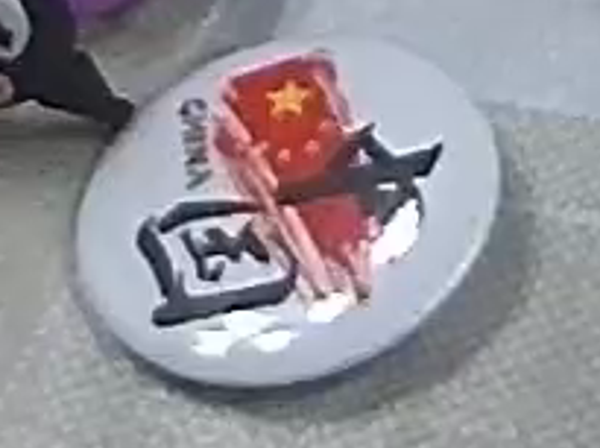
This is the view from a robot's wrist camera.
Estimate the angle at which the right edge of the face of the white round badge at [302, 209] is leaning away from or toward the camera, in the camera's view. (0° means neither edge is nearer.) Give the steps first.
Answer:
Normal (right, down, forward): (-0.23, -0.55, -0.80)
Result: Toward the camera by 16 deg
